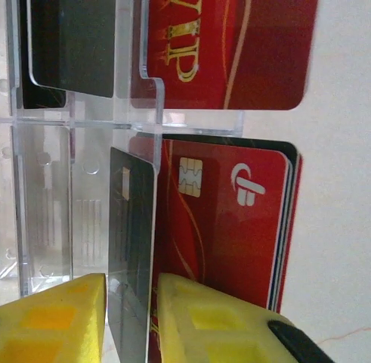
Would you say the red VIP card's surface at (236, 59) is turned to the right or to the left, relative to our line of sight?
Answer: To the left.
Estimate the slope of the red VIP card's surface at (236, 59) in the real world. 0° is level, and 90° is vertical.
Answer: 51 degrees.
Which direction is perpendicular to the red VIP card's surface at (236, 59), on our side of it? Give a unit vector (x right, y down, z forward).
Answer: [-0.57, 0.14, -0.81]
